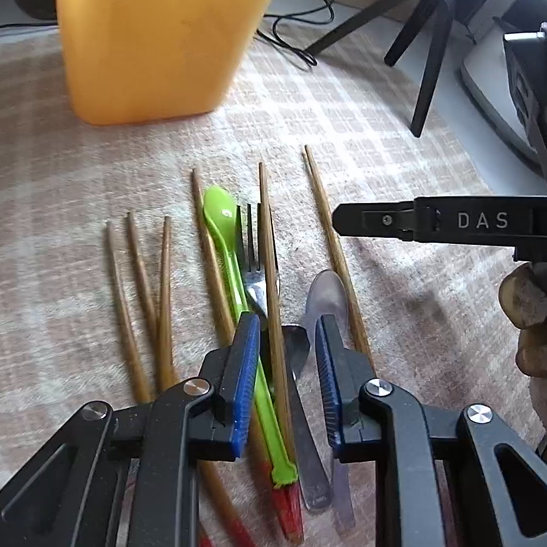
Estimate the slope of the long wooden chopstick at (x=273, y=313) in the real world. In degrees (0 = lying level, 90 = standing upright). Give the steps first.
Ends: upper (x=261, y=162); lower (x=288, y=461)
Axis, lower to upper (right, down, forward): [-0.08, -0.95, 0.31]
Up: [0.33, -0.36, -0.87]
Result: 2 degrees.

